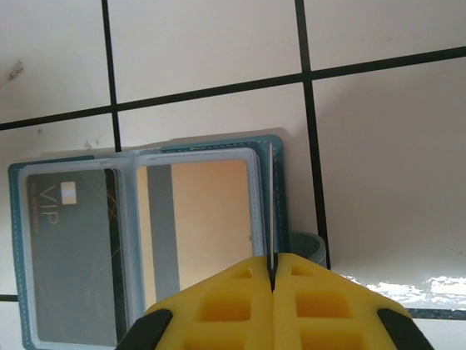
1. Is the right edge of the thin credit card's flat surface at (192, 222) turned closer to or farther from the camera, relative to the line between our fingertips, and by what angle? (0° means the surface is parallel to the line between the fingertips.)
closer to the camera by 13°
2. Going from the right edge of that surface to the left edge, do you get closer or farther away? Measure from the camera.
farther away
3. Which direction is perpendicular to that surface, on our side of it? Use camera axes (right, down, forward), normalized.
x=-0.34, y=0.05, z=-0.94
